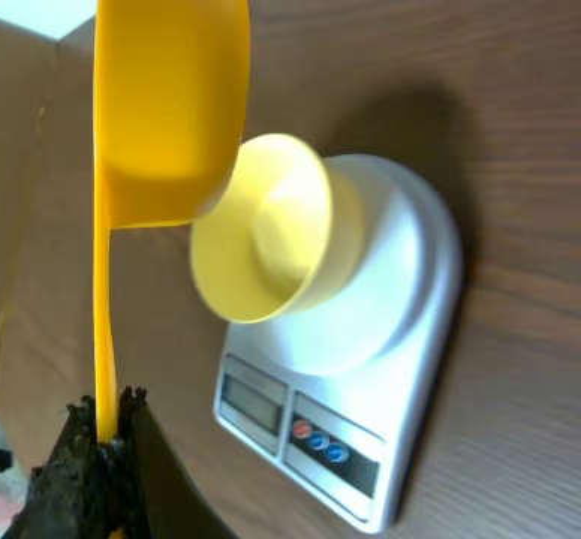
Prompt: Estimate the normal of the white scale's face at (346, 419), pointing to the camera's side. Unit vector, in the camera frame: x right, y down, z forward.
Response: (-0.68, -0.04, -0.74)

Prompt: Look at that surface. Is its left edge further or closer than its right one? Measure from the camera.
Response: Further.

